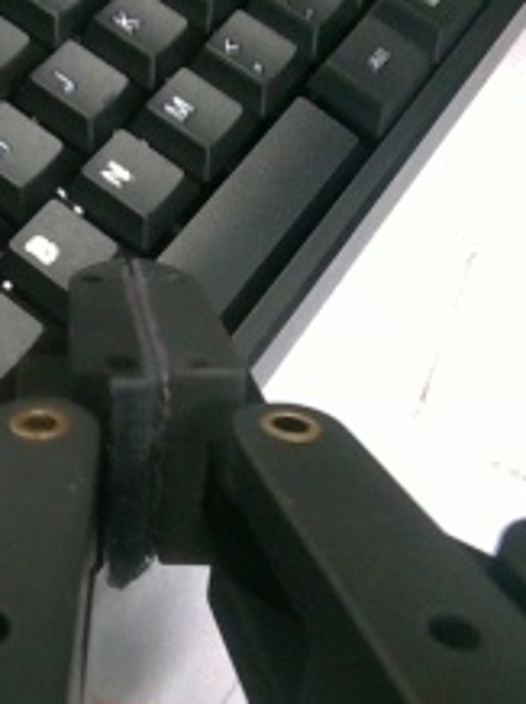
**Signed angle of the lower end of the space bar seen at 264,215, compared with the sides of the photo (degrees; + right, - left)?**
-40

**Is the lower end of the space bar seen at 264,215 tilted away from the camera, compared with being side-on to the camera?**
no

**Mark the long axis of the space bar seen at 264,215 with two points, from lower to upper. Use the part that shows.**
196,297 and 339,124

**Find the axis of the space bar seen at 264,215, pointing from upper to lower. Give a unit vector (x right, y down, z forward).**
(-0.51, 0.70, -0.50)

